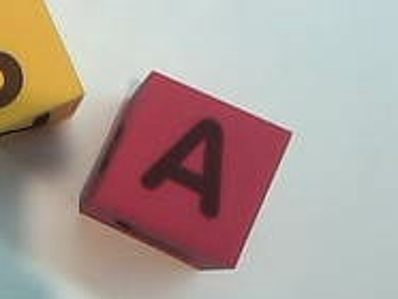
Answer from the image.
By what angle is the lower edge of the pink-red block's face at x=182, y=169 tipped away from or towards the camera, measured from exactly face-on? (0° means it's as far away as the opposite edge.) Towards by 6 degrees
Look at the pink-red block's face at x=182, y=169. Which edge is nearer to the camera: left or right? Left
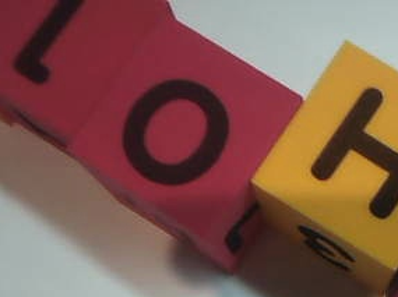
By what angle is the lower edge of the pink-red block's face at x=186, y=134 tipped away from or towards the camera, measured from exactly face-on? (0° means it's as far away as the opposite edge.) Towards by 23 degrees
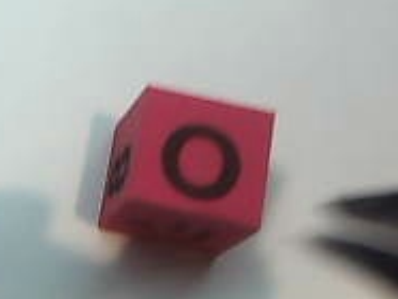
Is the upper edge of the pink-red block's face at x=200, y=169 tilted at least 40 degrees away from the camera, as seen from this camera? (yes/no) No
